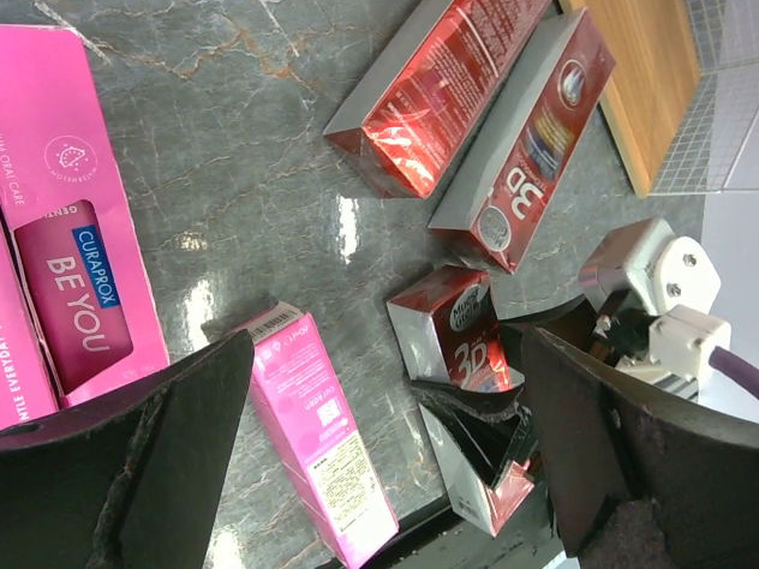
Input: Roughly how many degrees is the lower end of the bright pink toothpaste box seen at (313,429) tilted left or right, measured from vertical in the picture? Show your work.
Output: Ends: lower (368,562); upper (265,309)
Result: 22° right
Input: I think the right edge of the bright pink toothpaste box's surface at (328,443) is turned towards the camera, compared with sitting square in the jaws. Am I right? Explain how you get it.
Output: Normal (right, down, forward): [0.60, 0.14, -0.79]
Line between the fingertips: [1.00, -0.01, -0.03]
Result: no
